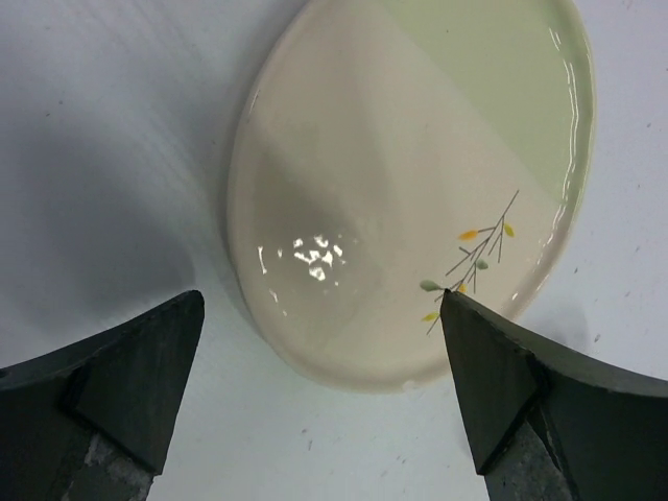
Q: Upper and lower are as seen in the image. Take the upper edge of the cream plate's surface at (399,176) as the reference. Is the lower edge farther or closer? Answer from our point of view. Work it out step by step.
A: Normal (right, down, forward): [0.47, 0.31, -0.83]
Result: farther
